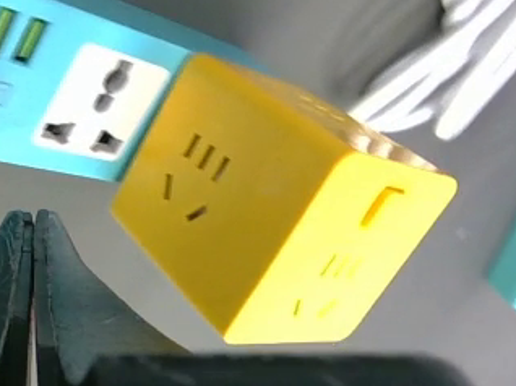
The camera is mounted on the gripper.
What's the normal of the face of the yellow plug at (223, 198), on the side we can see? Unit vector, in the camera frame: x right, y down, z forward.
x=-0.59, y=-0.12, z=-0.80
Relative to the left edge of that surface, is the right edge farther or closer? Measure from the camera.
closer
